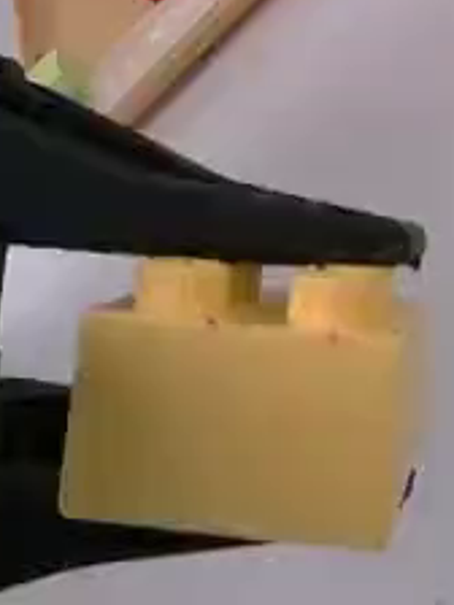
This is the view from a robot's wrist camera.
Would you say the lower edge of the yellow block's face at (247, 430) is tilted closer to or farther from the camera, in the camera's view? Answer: farther
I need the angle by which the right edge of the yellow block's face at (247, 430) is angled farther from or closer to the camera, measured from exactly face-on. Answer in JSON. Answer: {"direction": "closer", "degrees": 15}
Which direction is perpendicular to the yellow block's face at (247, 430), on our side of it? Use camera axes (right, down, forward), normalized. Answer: [-0.27, 0.09, -0.96]
